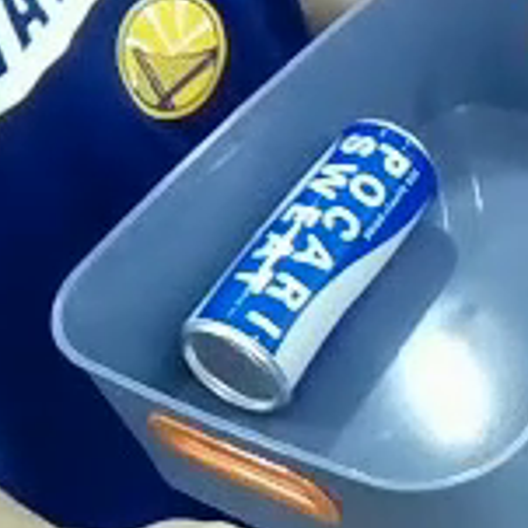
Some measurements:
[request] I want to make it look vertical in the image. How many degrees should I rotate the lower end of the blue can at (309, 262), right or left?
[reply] turn it 38 deg right
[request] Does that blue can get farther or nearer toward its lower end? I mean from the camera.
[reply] nearer
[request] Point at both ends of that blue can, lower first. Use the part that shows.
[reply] (211, 391) and (410, 134)
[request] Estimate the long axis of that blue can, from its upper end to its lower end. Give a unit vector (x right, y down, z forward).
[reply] x=-0.53, y=0.69, z=-0.49
